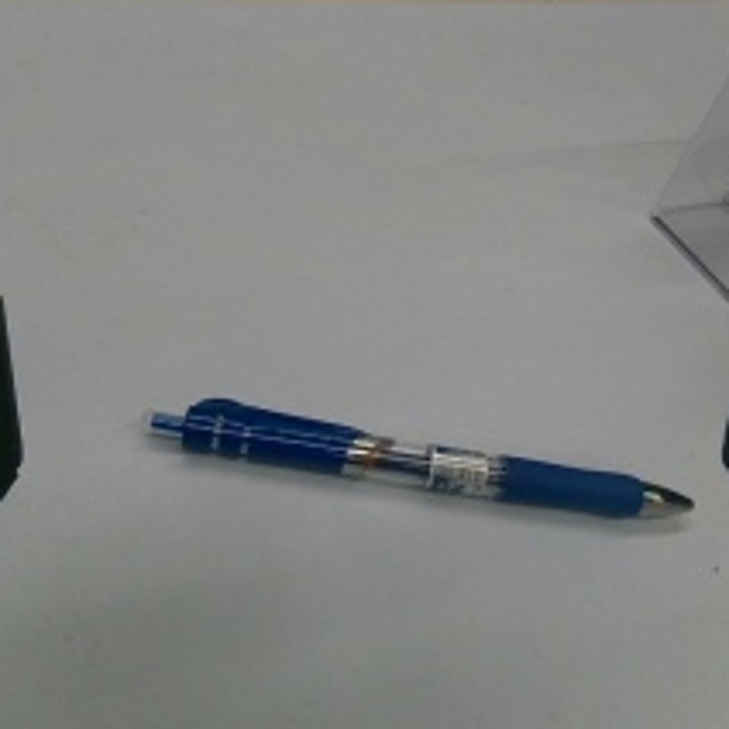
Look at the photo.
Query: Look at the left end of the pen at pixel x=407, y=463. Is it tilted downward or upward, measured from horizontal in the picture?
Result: Upward.
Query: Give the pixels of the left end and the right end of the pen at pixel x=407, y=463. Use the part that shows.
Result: x=148, y=417 and x=692, y=512
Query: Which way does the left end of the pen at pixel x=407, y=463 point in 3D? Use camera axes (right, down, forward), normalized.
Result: (-0.98, -0.17, -0.07)
